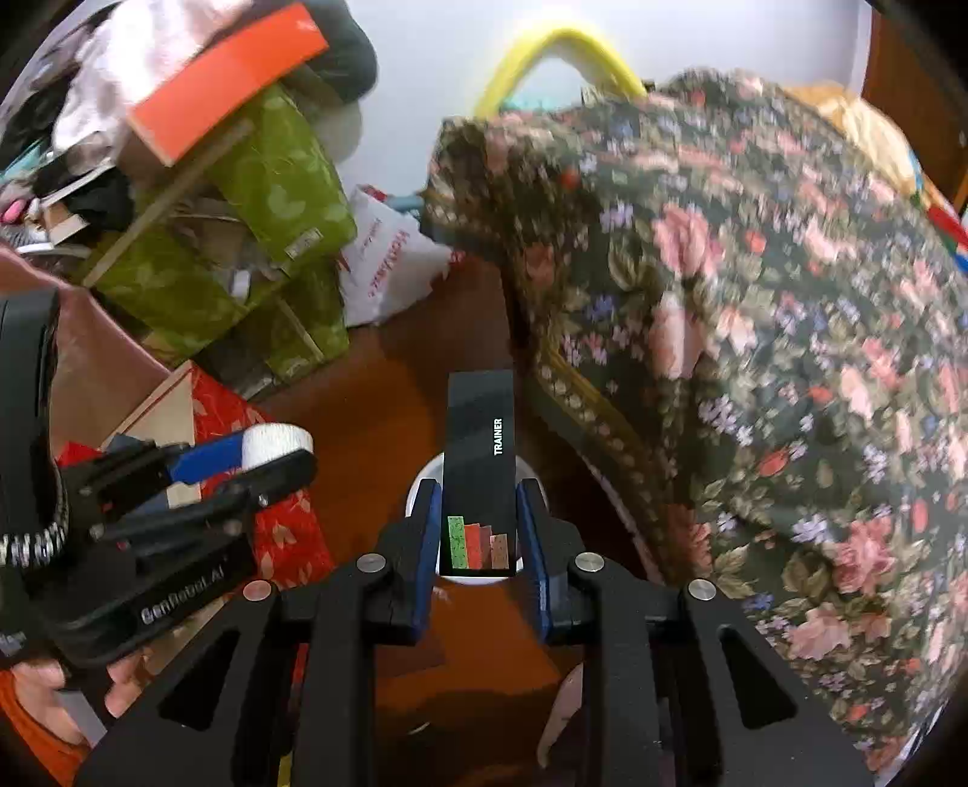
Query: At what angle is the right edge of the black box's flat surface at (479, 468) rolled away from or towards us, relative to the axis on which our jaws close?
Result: towards by 5°
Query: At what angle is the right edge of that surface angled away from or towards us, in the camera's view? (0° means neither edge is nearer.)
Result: towards by 4°
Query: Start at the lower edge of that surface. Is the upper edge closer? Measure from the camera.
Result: no
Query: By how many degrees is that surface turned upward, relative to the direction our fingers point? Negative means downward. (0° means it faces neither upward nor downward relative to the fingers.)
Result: 45
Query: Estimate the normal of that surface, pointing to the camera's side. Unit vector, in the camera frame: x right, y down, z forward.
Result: [-0.05, -0.51, -0.86]
